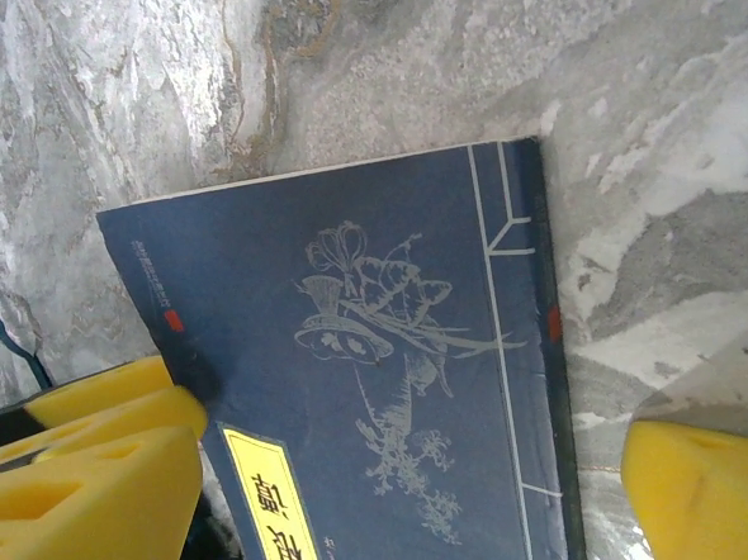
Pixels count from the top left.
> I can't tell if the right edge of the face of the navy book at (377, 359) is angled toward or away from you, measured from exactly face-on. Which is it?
toward
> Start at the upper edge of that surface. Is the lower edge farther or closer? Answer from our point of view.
farther
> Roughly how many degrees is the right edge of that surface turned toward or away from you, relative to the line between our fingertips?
32° toward
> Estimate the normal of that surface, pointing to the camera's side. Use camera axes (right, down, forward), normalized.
(-0.58, 0.38, -0.72)
